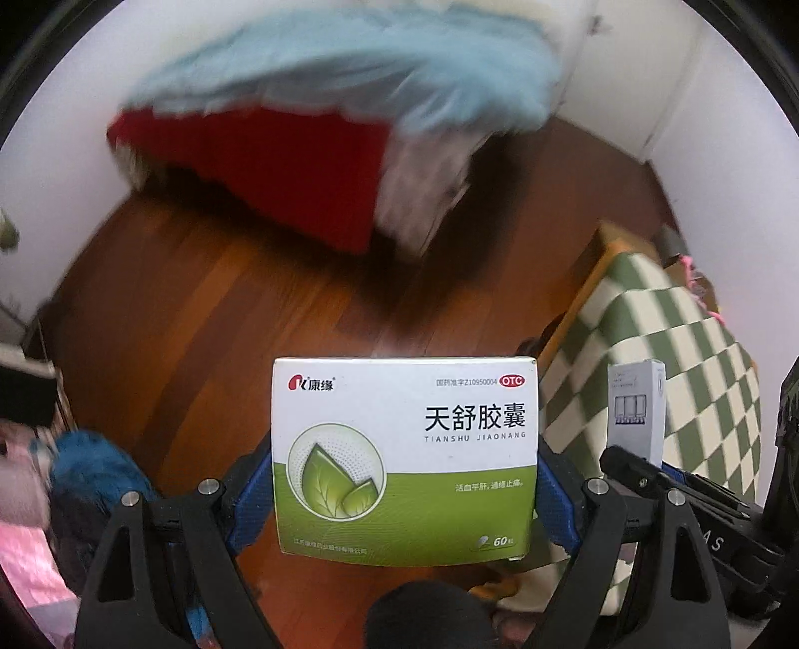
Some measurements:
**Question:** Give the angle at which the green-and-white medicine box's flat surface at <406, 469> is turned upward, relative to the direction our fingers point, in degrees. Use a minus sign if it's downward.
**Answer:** 27

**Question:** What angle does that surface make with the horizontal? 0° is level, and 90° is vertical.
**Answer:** 14 degrees.

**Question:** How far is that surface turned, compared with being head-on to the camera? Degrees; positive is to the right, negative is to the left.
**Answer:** 0

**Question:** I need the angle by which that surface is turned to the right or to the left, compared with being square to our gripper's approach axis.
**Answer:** 2 degrees to the left.

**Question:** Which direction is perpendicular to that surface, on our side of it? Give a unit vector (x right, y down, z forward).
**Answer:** (-0.02, -0.25, -0.97)

